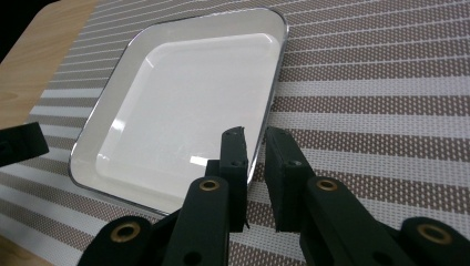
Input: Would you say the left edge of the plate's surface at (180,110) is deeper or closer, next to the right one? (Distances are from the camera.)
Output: Deeper.
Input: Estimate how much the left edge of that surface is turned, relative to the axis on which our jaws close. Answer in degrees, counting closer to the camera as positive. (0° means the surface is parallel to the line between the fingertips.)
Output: -23
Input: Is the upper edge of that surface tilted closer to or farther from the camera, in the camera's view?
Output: Farther.
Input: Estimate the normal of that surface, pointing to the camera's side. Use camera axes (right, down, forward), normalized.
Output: (-0.38, -0.41, -0.83)
